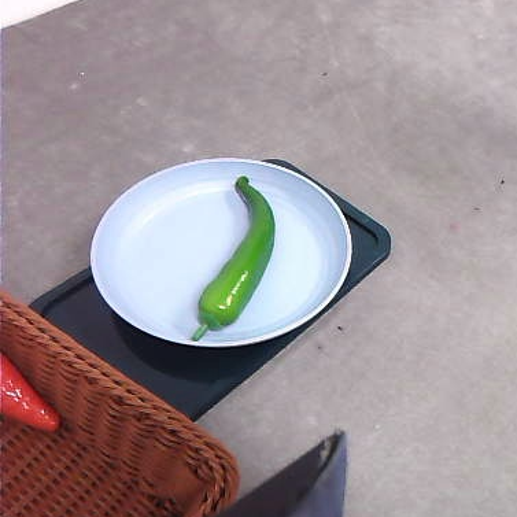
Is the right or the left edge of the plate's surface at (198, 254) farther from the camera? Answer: Left
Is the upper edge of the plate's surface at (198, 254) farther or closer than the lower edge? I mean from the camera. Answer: Farther
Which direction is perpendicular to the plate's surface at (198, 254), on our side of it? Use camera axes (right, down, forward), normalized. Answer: x=-0.09, y=-0.64, z=-0.76
